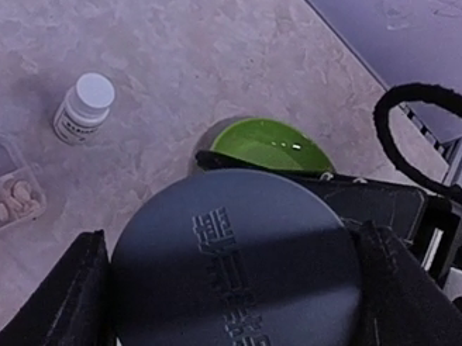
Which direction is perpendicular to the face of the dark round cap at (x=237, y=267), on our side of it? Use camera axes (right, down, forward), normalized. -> [-0.02, -0.15, -0.99]
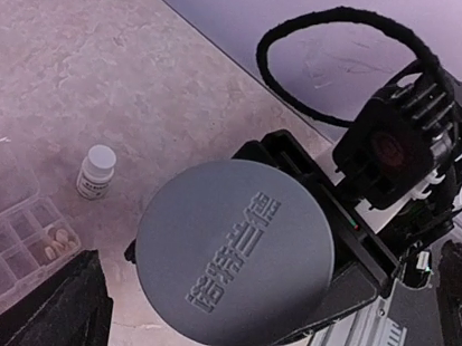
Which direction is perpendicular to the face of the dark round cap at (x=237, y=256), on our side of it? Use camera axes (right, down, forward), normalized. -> [0.00, -0.31, -0.95]
